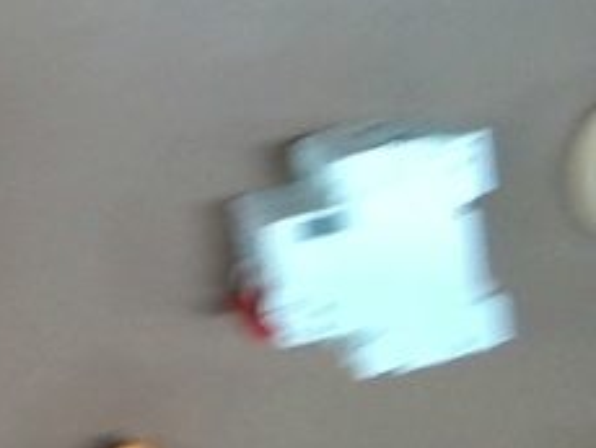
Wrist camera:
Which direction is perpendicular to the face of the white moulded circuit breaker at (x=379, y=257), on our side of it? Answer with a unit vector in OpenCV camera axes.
(0.32, 0.28, -0.90)
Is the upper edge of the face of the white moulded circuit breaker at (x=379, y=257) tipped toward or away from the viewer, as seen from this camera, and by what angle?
20 deg toward the viewer
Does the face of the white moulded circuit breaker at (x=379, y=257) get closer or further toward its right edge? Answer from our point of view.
Further
